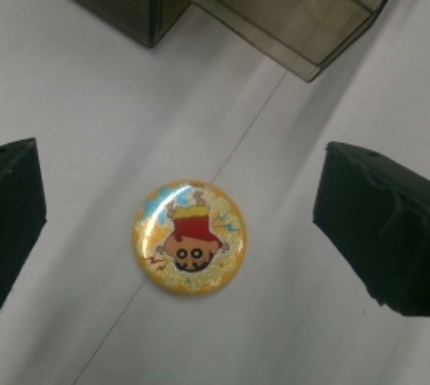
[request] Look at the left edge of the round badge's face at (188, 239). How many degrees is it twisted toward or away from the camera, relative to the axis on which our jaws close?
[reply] toward the camera by 2 degrees
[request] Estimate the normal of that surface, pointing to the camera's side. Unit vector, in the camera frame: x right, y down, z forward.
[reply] x=0.20, y=-0.24, z=-0.95
